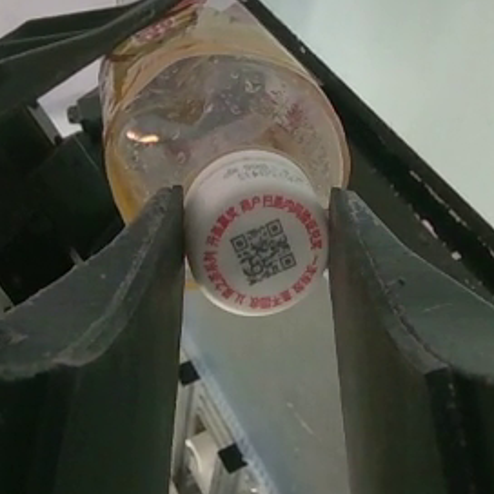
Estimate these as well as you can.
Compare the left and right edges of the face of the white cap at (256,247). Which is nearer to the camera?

left

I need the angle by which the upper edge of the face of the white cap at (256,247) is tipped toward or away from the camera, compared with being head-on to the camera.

toward by 27°

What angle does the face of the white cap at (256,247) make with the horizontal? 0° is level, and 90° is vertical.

70°

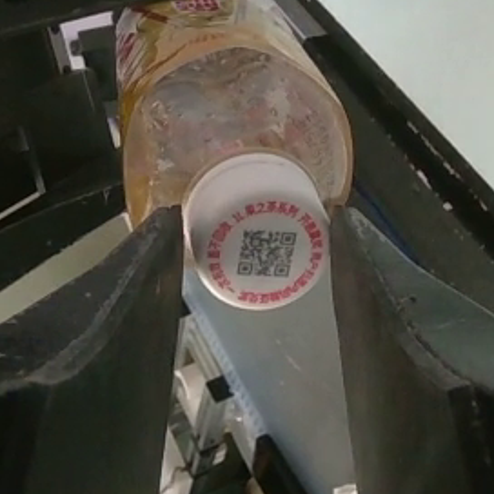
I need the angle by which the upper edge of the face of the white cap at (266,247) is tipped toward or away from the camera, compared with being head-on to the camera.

toward by 32°

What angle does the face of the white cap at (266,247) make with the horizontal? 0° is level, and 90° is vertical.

67°

